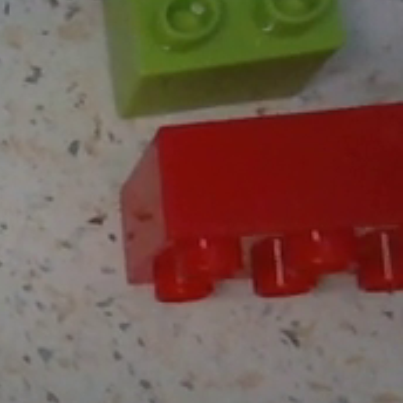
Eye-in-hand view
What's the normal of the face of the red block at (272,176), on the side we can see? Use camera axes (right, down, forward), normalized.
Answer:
x=0.23, y=-0.27, z=-0.94
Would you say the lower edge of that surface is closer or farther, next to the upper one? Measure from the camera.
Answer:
closer
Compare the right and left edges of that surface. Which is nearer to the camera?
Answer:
left
